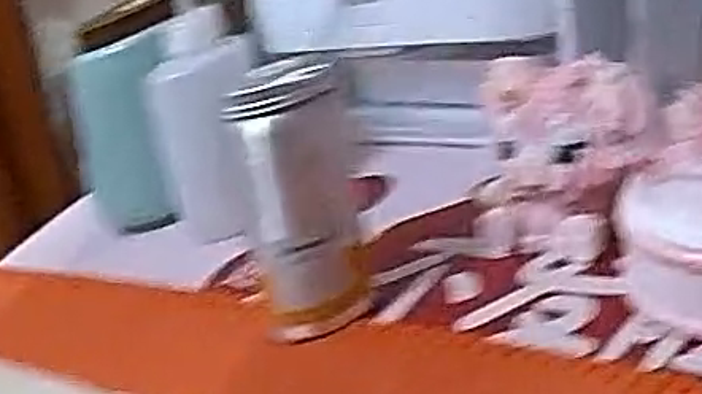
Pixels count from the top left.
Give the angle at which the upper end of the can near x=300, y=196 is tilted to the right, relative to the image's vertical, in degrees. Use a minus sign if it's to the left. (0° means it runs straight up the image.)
-7
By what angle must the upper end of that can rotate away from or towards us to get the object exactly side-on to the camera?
turn it 16 degrees away from us
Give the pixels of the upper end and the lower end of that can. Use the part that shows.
x=288, y=58 and x=321, y=334
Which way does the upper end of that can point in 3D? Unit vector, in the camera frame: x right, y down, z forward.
(-0.15, -0.95, -0.28)
